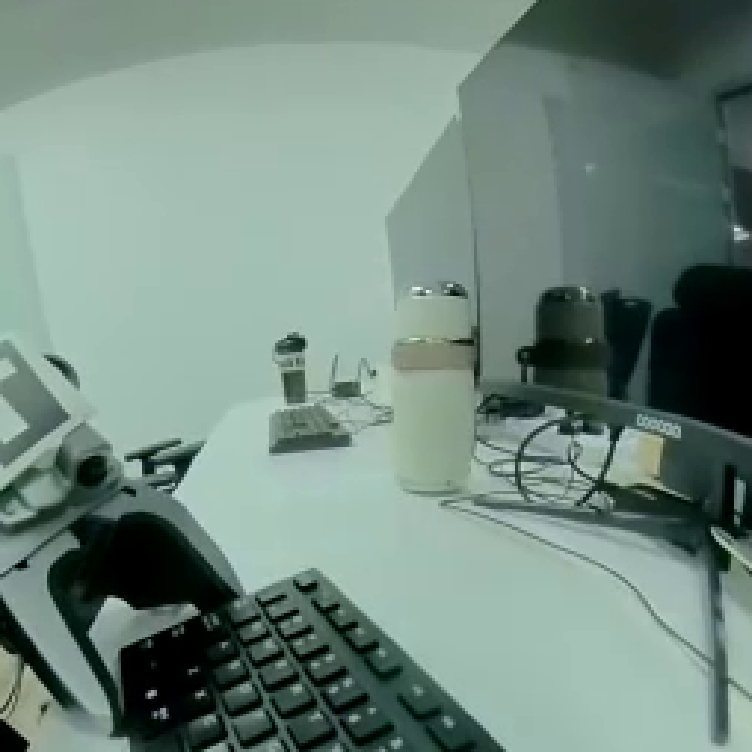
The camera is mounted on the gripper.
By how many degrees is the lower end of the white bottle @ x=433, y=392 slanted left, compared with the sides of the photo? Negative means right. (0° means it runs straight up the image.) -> 1
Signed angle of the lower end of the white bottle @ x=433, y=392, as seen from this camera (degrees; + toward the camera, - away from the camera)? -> -6
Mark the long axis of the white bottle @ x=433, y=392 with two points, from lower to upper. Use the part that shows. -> x=429, y=493 and x=434, y=285
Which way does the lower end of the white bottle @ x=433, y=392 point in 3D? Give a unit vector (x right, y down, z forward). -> (0.03, 1.00, 0.06)
